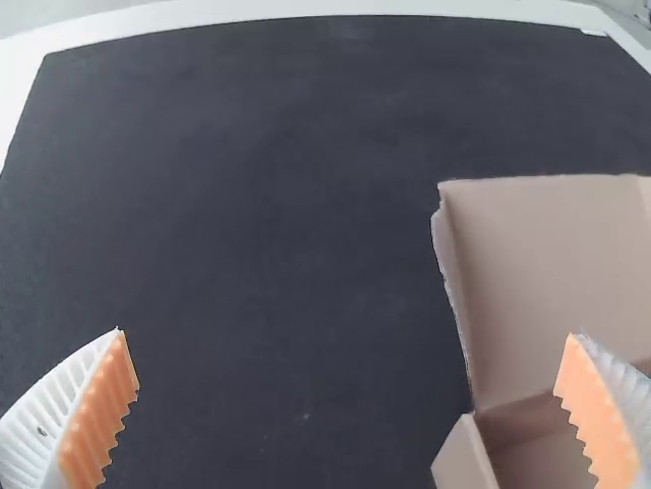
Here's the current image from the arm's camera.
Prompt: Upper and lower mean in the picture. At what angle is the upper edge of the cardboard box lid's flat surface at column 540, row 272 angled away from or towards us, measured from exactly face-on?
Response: away from us by 12°

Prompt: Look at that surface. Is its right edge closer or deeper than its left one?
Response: deeper

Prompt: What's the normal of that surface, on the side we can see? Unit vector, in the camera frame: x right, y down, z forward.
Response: x=0.17, y=-0.22, z=-0.96

